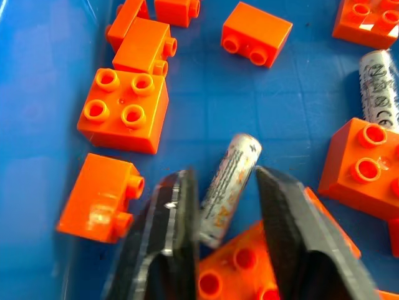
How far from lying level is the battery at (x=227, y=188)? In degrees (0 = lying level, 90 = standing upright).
2 deg.
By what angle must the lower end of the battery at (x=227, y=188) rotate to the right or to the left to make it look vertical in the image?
Turn it right by 21 deg.
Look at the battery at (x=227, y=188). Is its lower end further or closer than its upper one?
Closer.
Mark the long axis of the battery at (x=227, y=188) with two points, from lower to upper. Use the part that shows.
(x=205, y=244) and (x=248, y=134)
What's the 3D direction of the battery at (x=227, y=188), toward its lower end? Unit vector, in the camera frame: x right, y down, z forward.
[-0.39, 0.87, -0.29]
